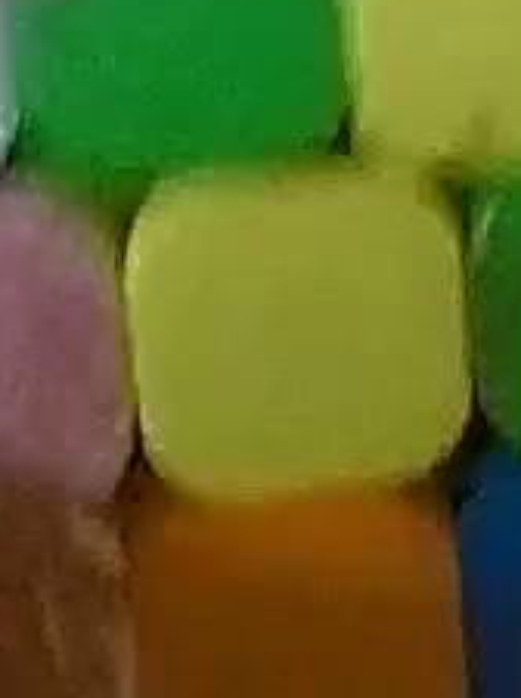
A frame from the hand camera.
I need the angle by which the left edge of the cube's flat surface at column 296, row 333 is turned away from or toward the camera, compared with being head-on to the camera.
0 deg
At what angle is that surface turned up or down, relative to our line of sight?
4 deg down
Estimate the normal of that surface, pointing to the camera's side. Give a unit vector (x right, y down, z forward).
(-0.02, 0.08, -1.00)
